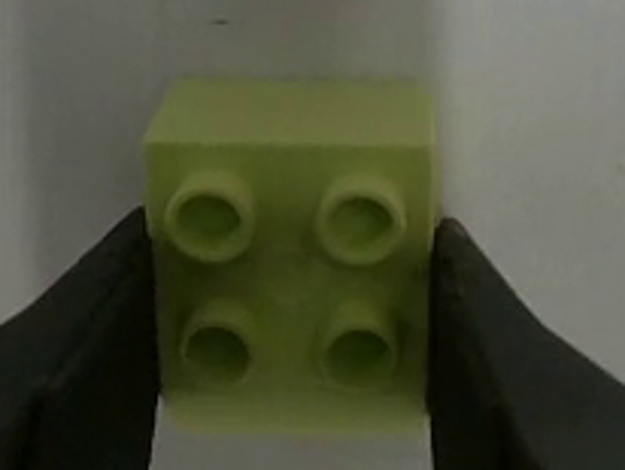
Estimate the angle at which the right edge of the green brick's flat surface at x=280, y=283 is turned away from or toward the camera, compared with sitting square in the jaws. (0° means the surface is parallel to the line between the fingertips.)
2° toward
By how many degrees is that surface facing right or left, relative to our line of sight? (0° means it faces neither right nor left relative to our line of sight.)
5° left
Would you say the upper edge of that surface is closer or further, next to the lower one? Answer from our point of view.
closer
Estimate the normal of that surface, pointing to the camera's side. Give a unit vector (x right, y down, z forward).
(-0.06, 0.42, -0.91)
